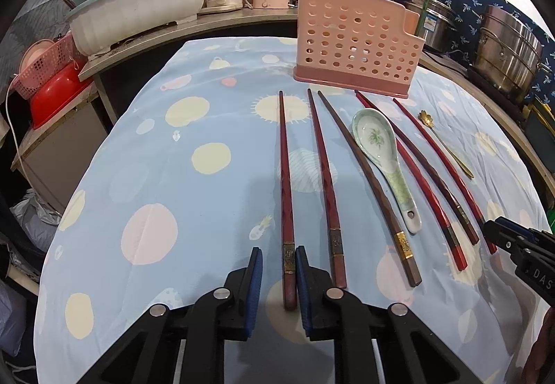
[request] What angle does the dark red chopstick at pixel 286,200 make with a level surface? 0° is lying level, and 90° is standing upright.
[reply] 0°
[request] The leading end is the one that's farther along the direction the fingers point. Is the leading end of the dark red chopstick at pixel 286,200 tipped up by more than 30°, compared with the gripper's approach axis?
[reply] yes
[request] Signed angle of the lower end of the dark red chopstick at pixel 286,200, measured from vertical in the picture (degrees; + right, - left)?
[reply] 3
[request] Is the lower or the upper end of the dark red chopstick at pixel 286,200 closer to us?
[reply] lower
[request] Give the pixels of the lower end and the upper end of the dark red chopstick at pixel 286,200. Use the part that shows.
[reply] 290,310 and 280,90
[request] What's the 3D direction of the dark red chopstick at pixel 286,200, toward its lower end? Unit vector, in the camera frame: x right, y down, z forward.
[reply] x=0.01, y=0.80, z=-0.60
